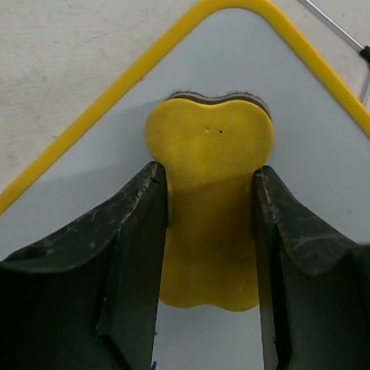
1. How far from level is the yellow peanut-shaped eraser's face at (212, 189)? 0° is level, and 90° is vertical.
44 degrees
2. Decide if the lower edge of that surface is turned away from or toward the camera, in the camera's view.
away from the camera
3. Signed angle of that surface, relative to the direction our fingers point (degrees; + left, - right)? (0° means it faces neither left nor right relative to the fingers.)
0
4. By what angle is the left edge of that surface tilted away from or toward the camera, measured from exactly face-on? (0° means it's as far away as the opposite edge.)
away from the camera by 3 degrees
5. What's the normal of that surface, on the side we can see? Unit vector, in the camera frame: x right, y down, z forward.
x=-0.10, y=0.30, z=-0.95
